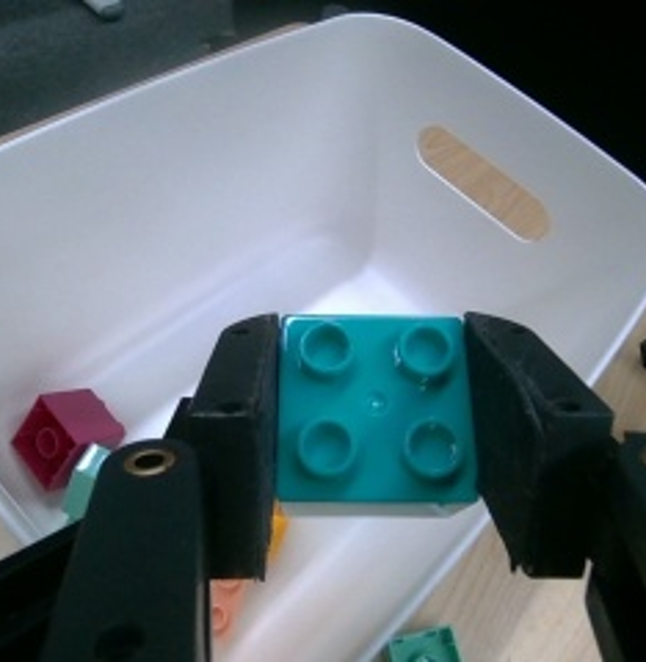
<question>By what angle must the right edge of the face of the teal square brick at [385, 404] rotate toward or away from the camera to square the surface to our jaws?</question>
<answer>turn it 1 deg away from the camera</answer>
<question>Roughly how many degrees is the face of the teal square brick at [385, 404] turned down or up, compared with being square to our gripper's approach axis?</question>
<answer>37 deg up</answer>
